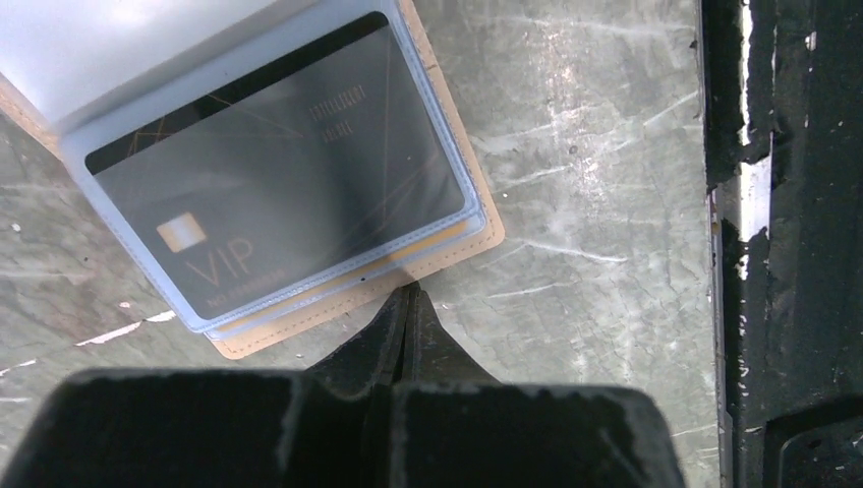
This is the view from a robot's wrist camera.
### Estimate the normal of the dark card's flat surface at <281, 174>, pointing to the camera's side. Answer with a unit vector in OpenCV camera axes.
[0.07, 0.33, -0.94]

